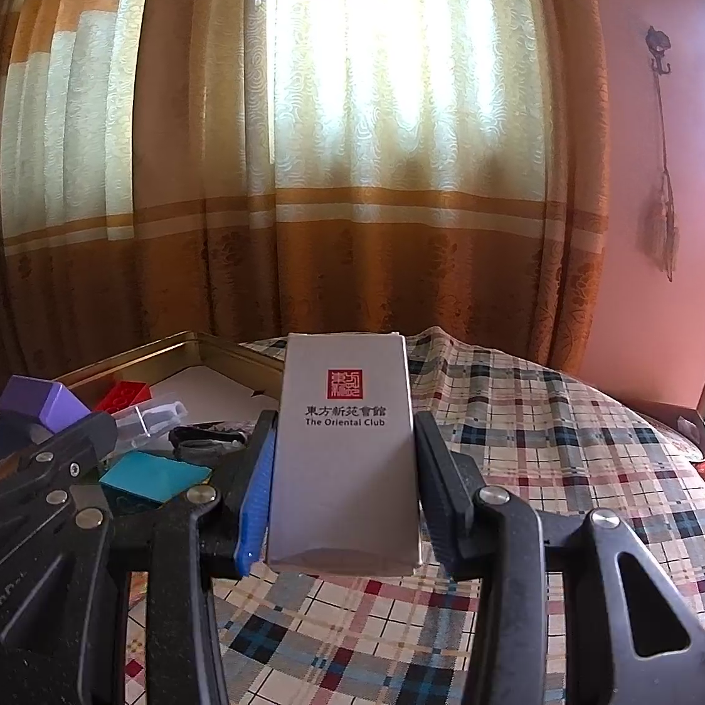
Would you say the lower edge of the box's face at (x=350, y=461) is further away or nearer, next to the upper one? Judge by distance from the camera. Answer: nearer
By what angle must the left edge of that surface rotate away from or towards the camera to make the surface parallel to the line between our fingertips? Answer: turn it towards the camera by 1°
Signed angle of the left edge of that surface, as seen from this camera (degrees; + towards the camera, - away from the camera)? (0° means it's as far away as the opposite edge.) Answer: 0
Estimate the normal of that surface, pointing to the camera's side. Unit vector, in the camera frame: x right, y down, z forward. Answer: [0.00, -0.58, -0.82]
